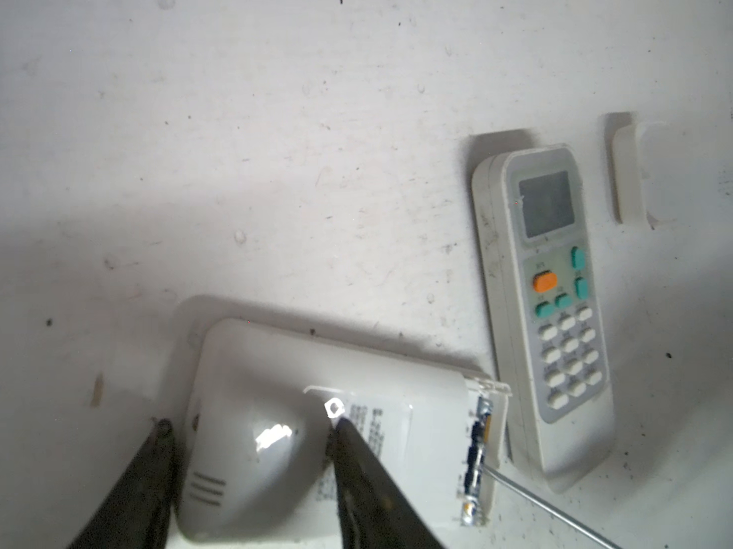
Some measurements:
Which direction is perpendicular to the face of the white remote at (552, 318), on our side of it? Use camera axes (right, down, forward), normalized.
x=0.64, y=0.06, z=-0.77

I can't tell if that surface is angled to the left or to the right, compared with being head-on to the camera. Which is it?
Right

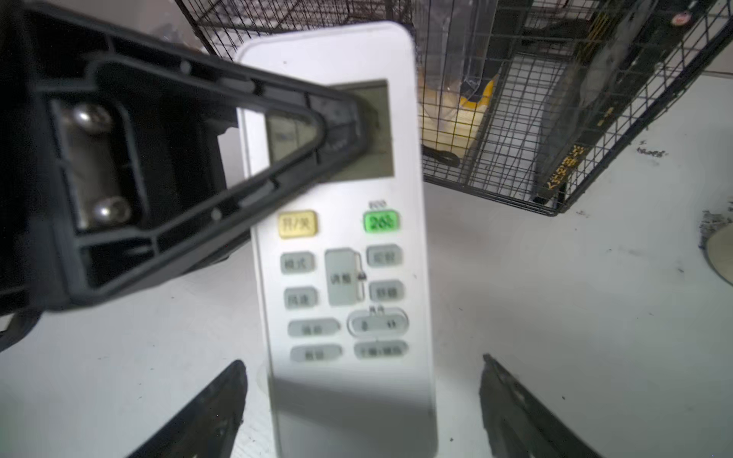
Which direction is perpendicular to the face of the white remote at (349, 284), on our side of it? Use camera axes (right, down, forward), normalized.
x=-0.03, y=0.07, z=-1.00

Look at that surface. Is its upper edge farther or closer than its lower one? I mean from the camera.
Closer

